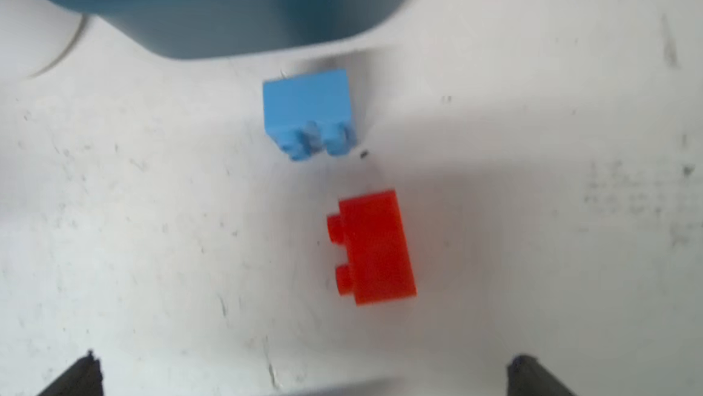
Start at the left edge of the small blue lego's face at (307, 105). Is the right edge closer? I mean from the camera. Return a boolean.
True

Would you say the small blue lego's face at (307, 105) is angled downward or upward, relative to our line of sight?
Upward

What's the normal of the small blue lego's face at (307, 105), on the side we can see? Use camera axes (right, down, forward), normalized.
[-0.10, -0.12, -0.99]

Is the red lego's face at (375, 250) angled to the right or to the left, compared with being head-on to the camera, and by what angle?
4 degrees to the left

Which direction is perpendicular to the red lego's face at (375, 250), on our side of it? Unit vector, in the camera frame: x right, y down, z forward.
[-0.13, -0.12, -0.99]

